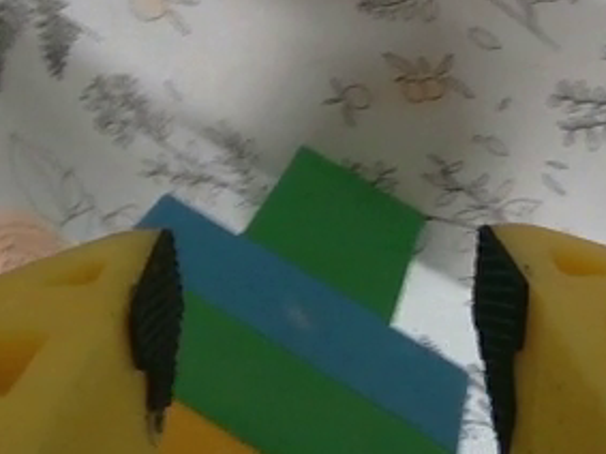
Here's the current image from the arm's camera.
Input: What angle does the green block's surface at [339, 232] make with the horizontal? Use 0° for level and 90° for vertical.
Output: 84°
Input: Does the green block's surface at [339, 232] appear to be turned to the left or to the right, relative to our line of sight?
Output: To the right
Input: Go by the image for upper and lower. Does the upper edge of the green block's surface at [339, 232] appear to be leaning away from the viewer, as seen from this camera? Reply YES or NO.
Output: YES
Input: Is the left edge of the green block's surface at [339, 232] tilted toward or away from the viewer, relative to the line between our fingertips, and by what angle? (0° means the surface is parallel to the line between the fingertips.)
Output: Toward the viewer by 24°
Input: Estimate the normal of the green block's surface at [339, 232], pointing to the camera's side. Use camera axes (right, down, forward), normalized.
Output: [0.39, -0.65, -0.65]
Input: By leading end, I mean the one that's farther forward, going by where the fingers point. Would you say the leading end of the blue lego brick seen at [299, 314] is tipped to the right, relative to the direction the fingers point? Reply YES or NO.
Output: NO
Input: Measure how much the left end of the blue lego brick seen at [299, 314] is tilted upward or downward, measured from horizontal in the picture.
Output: Upward by 33°
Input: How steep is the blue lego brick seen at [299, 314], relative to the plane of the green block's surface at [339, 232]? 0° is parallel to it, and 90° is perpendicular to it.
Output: 1°
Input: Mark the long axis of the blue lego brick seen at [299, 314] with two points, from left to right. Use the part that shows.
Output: [145, 214] and [467, 420]
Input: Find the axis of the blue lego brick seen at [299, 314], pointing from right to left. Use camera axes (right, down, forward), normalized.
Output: [-0.86, -0.51, 0.03]
